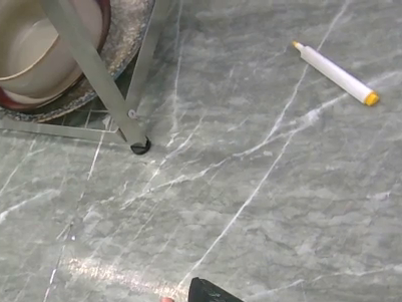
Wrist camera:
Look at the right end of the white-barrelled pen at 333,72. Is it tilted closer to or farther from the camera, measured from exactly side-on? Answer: Closer to the camera.
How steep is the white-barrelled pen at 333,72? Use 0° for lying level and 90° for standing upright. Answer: 0°.
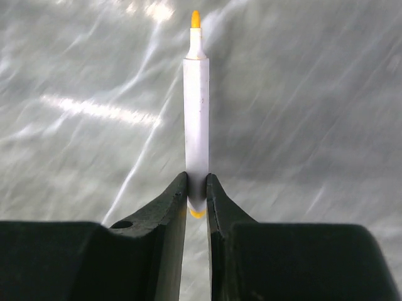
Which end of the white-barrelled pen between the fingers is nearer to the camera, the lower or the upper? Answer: The upper end.
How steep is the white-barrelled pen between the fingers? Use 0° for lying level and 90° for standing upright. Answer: 2°.
